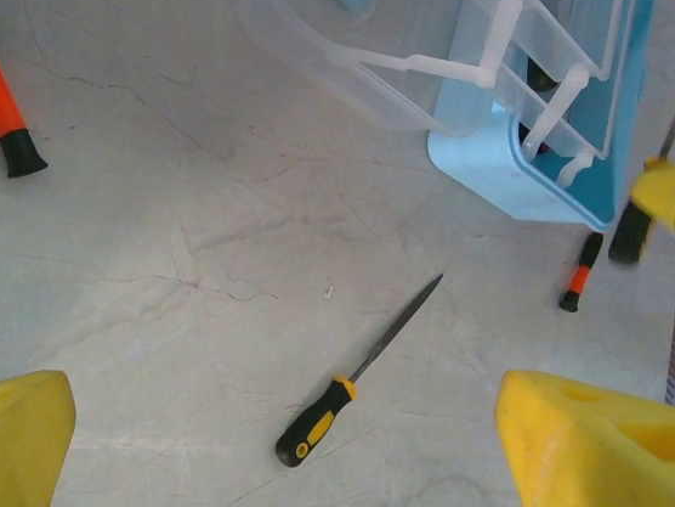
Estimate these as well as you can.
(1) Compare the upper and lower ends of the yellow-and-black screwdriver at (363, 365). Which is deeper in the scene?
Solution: Upper
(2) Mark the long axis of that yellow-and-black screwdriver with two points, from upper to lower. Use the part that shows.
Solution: (441, 273) and (281, 462)
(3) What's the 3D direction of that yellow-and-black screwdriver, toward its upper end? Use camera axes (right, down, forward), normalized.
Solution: x=0.59, y=-0.54, z=0.59
